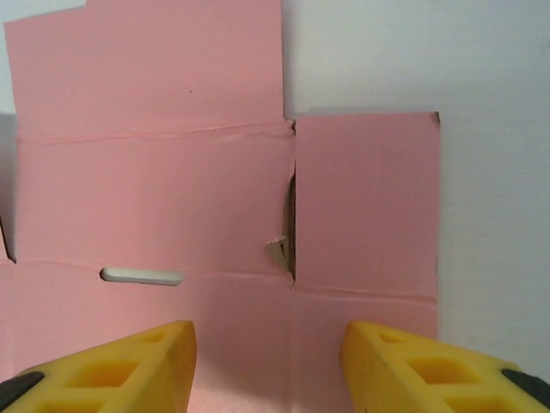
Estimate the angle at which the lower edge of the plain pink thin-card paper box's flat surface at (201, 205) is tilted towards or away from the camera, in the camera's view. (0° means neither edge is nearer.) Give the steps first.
Normal (right, down, forward): x=-0.26, y=0.03, z=-0.97
Result: away by 2°
